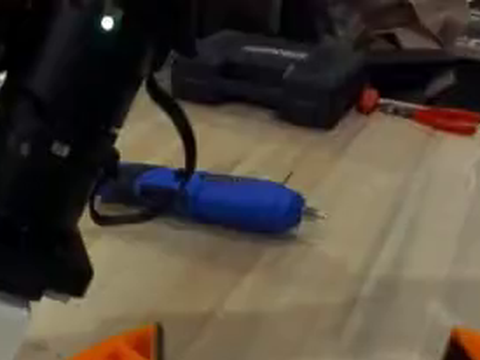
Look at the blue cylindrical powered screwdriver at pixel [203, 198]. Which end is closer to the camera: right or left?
The right end.
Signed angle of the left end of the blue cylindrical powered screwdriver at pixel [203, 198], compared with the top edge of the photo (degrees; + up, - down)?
11
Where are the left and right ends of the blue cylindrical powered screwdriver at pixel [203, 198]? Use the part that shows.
[99, 178] and [310, 219]
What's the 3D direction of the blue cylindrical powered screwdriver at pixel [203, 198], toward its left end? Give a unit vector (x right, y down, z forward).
[-0.96, -0.18, 0.22]
